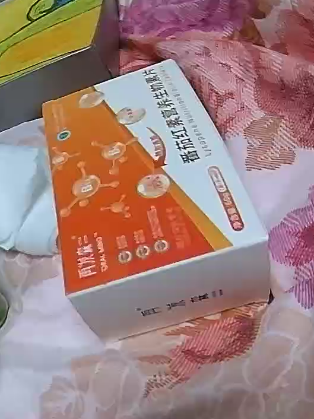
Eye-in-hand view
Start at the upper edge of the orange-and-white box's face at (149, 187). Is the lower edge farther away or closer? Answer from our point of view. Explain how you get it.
Normal (right, down, forward): (-0.22, -0.61, -0.76)
Result: closer

